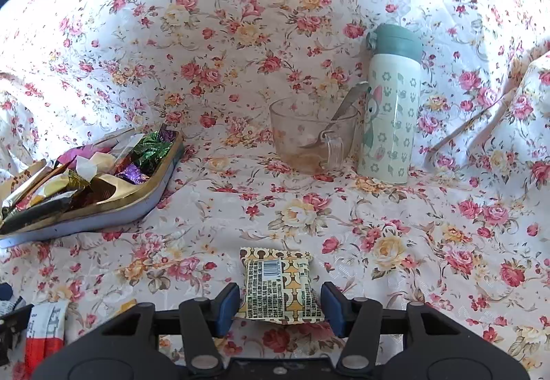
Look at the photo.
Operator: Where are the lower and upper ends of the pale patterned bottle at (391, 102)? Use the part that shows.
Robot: (381, 181) and (394, 24)
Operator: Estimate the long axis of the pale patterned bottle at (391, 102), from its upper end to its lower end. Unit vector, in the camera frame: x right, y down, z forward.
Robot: x=-0.04, y=0.96, z=0.29
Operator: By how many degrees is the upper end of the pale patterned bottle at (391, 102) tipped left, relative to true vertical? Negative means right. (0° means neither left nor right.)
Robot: 3
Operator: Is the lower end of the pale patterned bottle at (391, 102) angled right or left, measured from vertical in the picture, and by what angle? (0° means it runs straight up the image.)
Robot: Left by 4 degrees.
